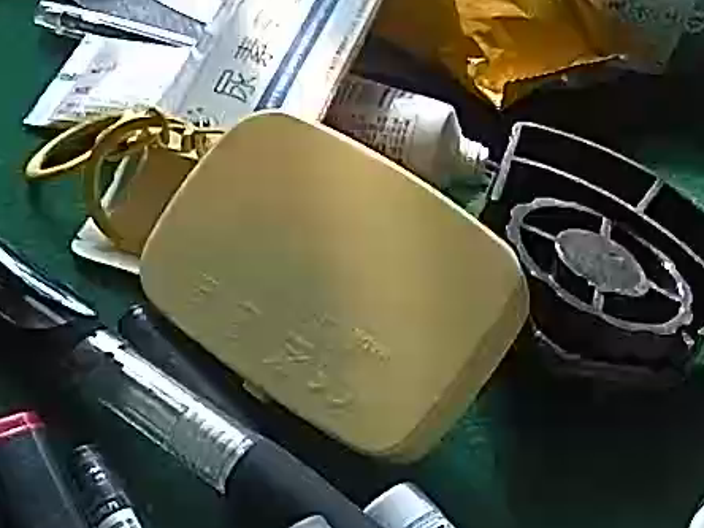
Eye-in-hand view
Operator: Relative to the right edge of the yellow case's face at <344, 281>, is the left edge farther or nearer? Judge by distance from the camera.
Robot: Farther.
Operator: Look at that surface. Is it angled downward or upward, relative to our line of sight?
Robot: Upward.
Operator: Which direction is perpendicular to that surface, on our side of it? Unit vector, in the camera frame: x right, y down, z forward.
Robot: (-0.25, -0.28, -0.93)
